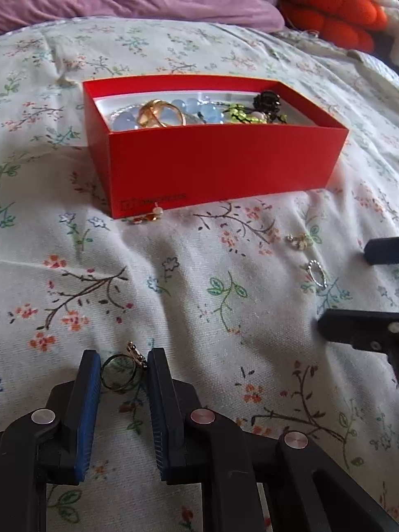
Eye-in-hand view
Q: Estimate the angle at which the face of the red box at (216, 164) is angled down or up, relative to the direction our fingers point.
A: 37 deg down
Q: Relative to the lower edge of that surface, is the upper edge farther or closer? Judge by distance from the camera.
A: closer
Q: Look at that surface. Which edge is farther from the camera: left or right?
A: the right edge
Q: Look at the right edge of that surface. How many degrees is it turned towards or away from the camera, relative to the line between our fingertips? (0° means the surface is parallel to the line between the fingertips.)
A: 14 deg away from the camera
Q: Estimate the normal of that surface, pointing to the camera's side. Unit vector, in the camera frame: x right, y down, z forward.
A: x=0.38, y=0.75, z=-0.54
